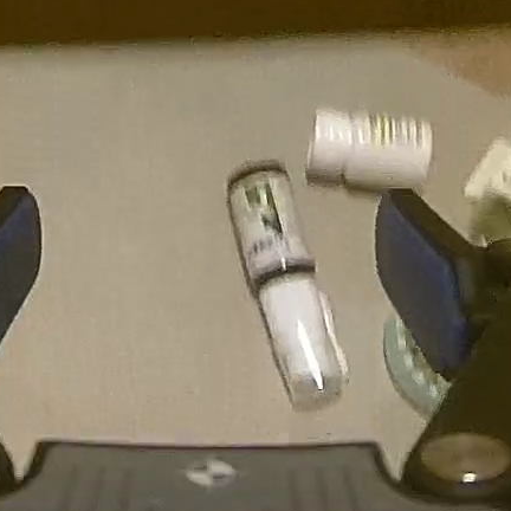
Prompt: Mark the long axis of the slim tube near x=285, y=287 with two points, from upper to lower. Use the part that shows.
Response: x=245, y=166 and x=325, y=406

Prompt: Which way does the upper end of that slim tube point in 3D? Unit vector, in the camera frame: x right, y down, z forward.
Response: x=-0.30, y=-0.92, z=0.24

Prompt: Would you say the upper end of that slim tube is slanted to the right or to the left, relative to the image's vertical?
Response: left

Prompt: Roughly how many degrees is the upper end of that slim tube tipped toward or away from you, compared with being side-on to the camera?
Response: 11° away

